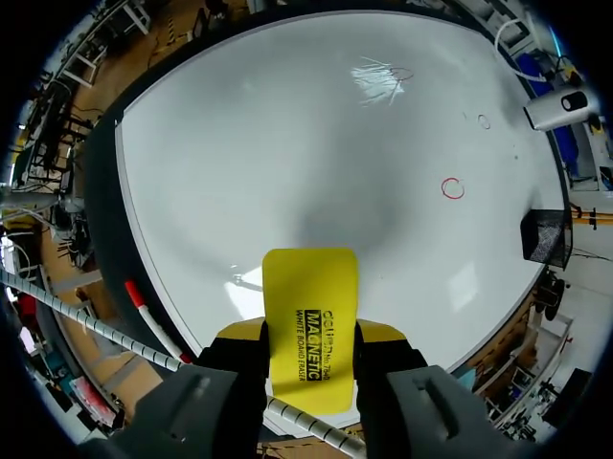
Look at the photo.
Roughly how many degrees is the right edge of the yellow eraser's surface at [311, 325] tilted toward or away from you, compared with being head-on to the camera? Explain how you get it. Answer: Normal (right, down, forward): [-0.05, -0.12, -0.99]
Result: 1 degree toward
